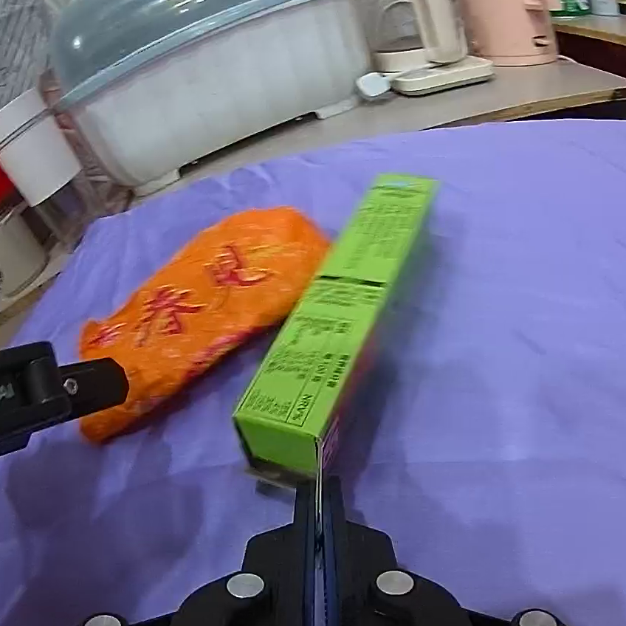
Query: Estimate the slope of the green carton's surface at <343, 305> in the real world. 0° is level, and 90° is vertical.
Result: 11 degrees
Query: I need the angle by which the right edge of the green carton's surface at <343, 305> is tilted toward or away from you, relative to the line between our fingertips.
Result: toward me by 8 degrees
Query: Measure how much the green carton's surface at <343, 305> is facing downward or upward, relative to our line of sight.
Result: upward by 45 degrees
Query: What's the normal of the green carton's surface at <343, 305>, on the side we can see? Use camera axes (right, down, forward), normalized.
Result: x=-0.14, y=-0.69, z=-0.71
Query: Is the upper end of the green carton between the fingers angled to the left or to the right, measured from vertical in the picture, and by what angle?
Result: to the right by 27 degrees
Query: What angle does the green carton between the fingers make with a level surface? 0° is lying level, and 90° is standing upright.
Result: 2 degrees
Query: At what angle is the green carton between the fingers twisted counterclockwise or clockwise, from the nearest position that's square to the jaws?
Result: clockwise by 31 degrees
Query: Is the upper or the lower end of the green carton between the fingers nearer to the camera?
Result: the lower end
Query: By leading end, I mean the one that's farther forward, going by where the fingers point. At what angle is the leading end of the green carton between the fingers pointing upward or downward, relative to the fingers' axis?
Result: upward by 44 degrees
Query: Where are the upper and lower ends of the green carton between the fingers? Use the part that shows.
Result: <412, 169> and <258, 474>
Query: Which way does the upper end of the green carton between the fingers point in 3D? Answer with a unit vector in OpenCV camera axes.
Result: x=0.39, y=-0.71, z=0.59
